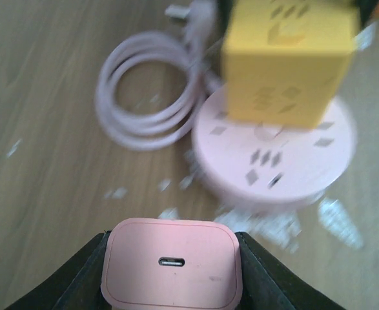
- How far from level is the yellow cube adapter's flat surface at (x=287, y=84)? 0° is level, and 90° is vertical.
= 77°
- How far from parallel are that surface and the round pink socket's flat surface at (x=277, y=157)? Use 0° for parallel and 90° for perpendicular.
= 87°
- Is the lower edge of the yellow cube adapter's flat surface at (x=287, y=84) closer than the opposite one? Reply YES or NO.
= NO
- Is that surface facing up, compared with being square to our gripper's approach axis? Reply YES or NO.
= NO
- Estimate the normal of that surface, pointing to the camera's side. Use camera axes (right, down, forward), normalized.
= (-0.24, 0.86, -0.46)
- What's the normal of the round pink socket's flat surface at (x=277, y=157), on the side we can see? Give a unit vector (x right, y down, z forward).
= (-0.13, -0.44, -0.89)
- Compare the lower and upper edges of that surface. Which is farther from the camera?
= The upper edge
